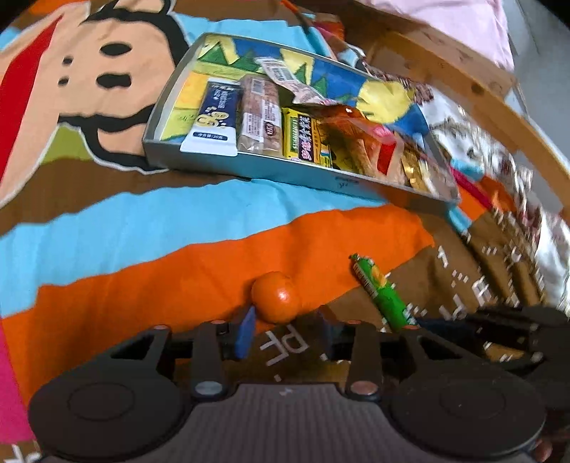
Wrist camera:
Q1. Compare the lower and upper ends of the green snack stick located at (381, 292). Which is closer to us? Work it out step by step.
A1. Ends: upper (353, 253); lower (407, 332)
Axis, lower to upper (right, down, forward): (-0.44, -0.72, 0.53)
Result: the lower end

